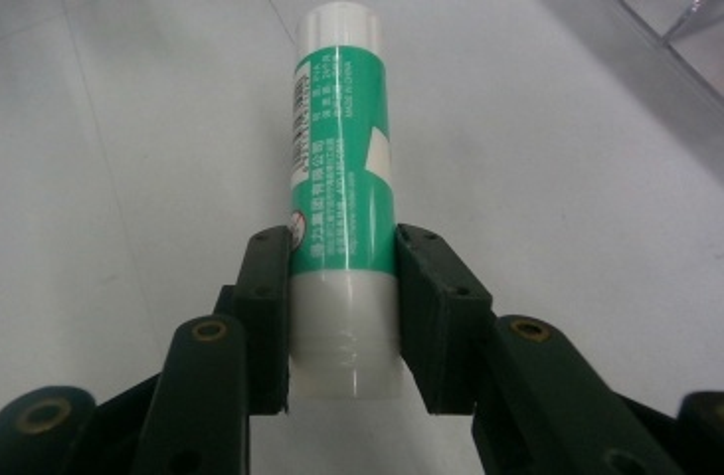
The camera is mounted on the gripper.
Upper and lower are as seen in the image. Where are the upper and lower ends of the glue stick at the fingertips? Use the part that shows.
(334,2) and (351,397)

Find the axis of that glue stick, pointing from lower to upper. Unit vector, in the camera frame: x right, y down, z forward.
(-0.05, -0.96, 0.28)

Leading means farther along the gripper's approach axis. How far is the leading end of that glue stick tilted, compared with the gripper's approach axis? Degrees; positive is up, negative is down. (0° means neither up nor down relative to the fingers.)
55

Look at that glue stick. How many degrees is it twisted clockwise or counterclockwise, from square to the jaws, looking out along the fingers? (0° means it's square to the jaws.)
1 degree counterclockwise.

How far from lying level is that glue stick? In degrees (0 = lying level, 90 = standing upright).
3 degrees.

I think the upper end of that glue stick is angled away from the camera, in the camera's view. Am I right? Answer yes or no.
Yes.

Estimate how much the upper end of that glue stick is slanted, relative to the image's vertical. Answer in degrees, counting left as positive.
2

